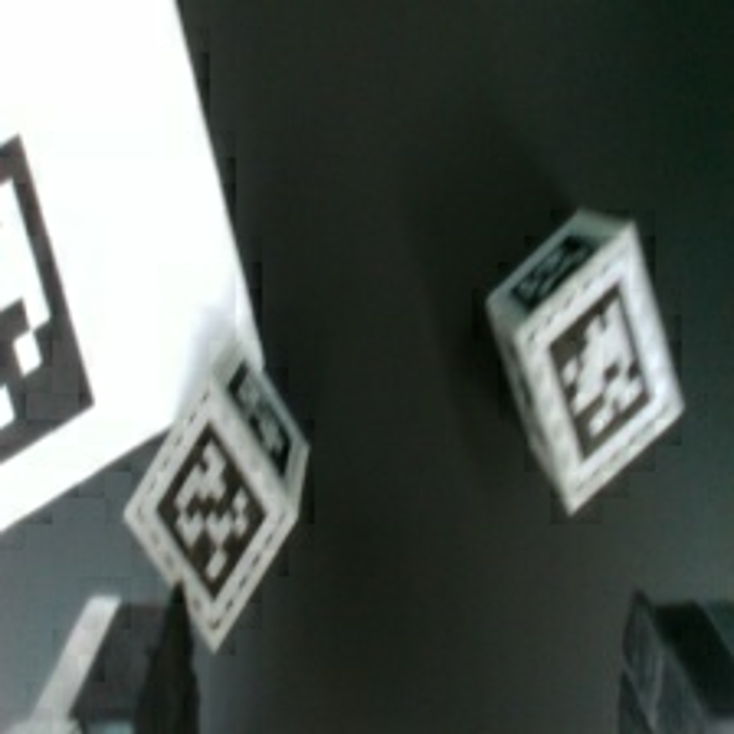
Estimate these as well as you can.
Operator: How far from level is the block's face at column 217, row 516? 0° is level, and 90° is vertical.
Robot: 1 degree
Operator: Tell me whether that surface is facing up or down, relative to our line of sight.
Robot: Down
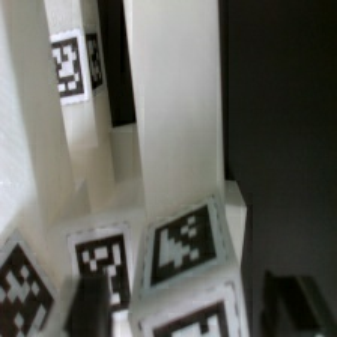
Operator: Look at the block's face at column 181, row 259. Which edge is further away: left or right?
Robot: Left
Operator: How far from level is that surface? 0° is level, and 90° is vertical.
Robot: 87 degrees
